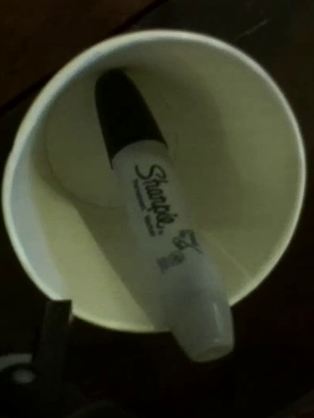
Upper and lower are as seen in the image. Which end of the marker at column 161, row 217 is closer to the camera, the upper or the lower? lower
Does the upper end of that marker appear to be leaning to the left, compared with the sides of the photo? yes
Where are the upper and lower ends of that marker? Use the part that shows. column 106, row 72 and column 214, row 359
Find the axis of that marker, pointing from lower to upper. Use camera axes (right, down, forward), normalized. x=-0.27, y=-0.72, z=0.64
